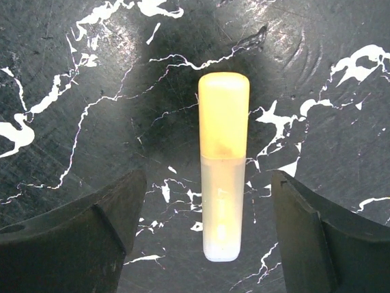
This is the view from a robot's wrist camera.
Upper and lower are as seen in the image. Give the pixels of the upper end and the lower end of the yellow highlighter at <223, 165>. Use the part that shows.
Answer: <222, 72> and <223, 261>
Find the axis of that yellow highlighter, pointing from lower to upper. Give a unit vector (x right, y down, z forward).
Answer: (-0.05, -0.87, -0.49)
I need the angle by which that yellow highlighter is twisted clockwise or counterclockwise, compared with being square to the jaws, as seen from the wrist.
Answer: CCW by 1 deg
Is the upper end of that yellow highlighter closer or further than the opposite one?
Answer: closer
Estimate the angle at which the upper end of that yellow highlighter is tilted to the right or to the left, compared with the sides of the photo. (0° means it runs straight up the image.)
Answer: 0 deg
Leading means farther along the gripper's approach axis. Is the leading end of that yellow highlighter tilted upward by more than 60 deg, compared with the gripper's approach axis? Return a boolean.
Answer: true
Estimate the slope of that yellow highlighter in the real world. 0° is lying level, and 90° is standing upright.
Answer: 2 deg
